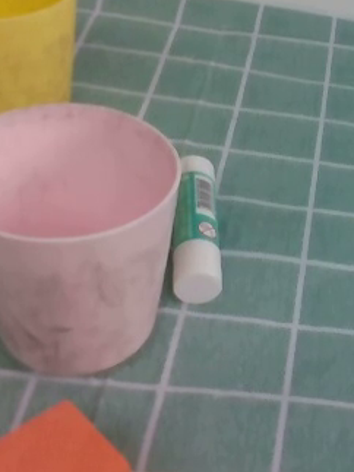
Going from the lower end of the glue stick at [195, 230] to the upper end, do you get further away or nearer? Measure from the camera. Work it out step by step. Ends: upper [195, 157]; lower [196, 303]
Axis, lower to upper (right, down, forward): [0.01, -0.70, 0.72]
Result: Further away.
